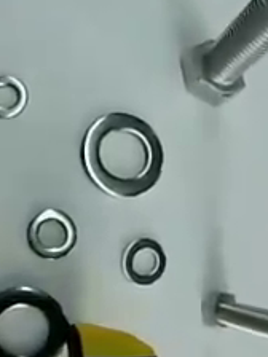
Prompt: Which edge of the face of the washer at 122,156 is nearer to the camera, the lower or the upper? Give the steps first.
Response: Normal (right, down, forward): [0.34, -0.19, -0.92]
Result: Lower.

